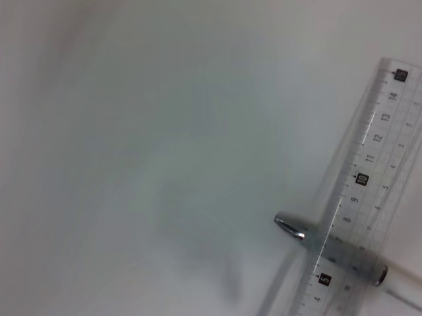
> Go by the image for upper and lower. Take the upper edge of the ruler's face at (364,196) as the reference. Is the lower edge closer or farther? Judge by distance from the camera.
Farther.
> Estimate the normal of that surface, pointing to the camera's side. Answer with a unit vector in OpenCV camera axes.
(-0.26, 0.10, -0.96)
